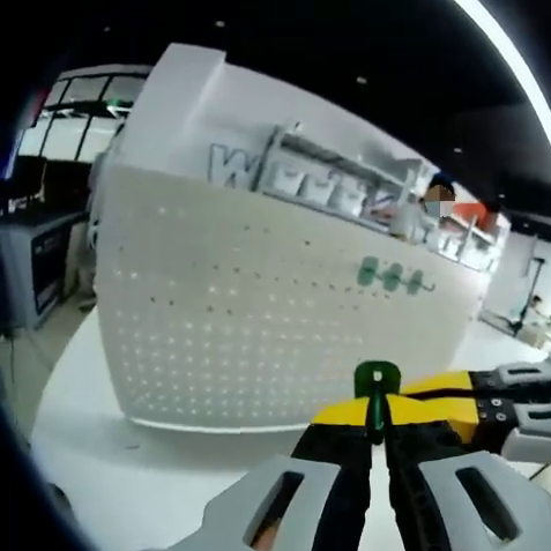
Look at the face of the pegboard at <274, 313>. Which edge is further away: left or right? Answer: Right.
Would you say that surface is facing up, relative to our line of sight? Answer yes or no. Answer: No.
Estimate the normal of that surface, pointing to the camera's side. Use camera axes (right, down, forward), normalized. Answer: [0.20, 0.30, -0.93]
